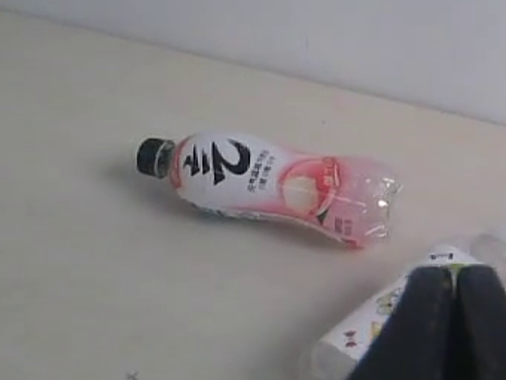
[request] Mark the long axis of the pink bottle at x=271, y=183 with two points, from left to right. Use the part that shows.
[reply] x=136, y=155 and x=395, y=208
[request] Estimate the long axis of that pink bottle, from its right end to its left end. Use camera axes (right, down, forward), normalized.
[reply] x=-0.90, y=-0.21, z=0.38
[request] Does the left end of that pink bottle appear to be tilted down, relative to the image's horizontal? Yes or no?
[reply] no
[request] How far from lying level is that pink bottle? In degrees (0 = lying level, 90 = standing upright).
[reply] 0°
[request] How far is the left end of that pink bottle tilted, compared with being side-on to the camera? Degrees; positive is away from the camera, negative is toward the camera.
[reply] 22
